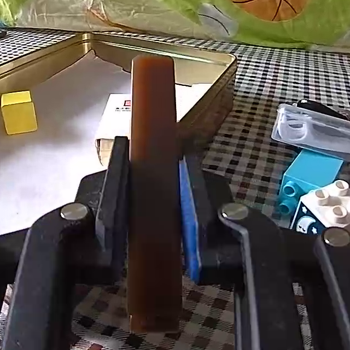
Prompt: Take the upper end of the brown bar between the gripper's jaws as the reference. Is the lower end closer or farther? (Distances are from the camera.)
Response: Closer.

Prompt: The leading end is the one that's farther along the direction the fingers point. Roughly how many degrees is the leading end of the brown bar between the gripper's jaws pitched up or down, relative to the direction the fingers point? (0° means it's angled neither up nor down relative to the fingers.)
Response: 41° up.

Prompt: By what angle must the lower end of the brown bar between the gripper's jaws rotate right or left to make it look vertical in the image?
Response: 0°.

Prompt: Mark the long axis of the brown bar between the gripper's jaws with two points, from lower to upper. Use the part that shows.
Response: [153, 332] and [152, 55]

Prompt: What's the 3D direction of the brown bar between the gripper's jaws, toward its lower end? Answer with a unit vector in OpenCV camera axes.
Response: x=0.03, y=0.97, z=-0.24

